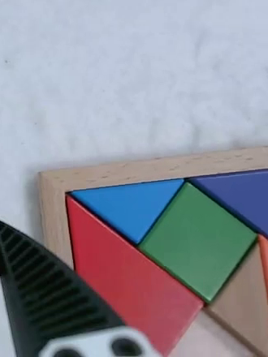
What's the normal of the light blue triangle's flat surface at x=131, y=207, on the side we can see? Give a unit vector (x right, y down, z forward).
[0.31, -0.13, -0.94]
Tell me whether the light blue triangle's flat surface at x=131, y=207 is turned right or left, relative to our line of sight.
Right
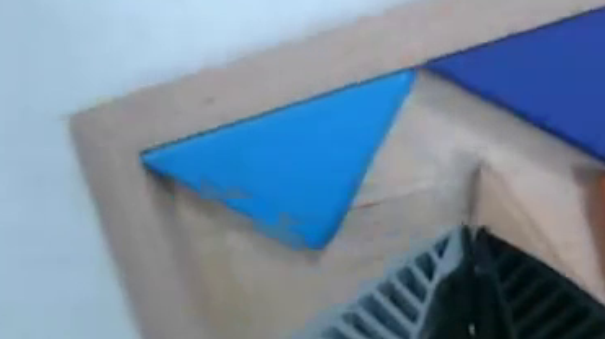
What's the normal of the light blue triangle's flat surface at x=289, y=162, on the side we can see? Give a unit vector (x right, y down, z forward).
[-0.28, 0.12, -0.95]
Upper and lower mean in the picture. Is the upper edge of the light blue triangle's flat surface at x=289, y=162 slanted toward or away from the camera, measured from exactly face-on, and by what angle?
Toward the camera by 6 degrees
